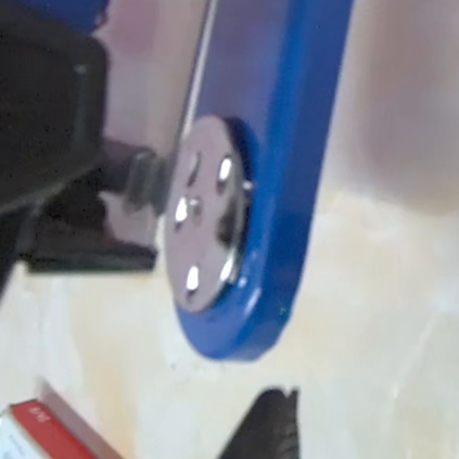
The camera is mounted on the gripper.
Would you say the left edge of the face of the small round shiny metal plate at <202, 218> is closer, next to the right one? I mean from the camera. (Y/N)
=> N
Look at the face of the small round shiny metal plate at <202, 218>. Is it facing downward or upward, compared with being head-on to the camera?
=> up
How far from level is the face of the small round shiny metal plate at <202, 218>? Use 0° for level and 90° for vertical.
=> 12°
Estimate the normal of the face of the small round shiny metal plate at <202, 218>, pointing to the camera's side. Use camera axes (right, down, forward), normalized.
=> [-0.87, -0.07, -0.48]
